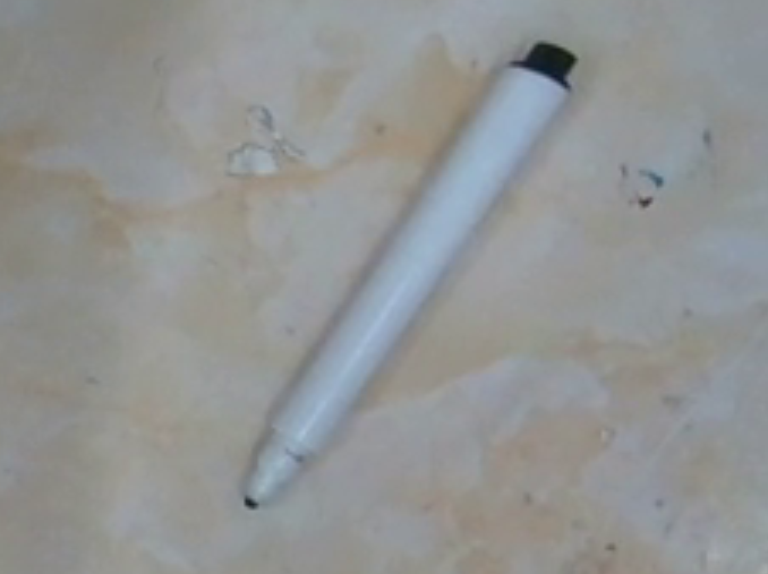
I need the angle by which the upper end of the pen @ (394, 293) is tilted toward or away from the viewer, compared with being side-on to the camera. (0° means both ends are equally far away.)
5 degrees away
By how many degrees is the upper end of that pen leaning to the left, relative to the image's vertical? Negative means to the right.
-35
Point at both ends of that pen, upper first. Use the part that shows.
(562, 48) and (247, 506)
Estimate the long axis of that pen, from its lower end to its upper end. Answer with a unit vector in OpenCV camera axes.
x=0.51, y=-0.85, z=0.08
